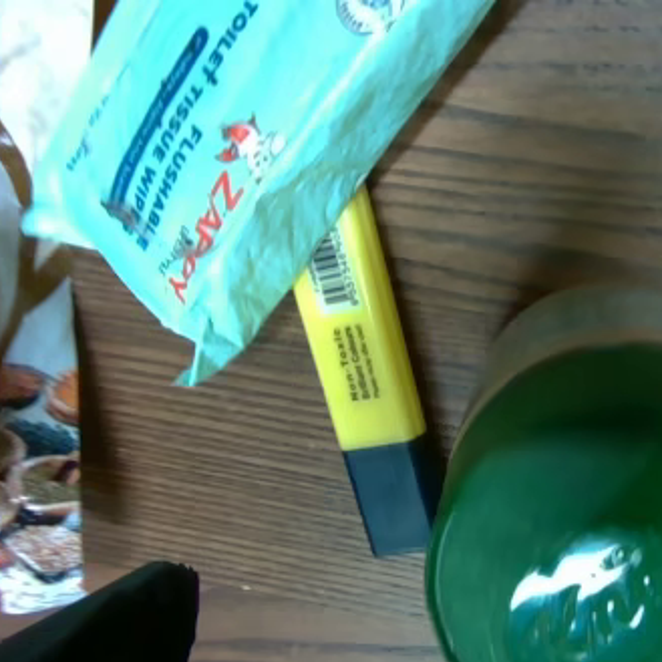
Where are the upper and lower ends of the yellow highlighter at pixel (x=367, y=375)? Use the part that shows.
(x=323, y=196) and (x=412, y=551)

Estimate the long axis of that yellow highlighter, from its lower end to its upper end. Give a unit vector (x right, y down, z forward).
x=-0.24, y=-0.96, z=-0.12

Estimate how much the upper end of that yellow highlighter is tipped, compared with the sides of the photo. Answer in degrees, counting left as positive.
14

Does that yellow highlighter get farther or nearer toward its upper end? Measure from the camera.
Nearer.

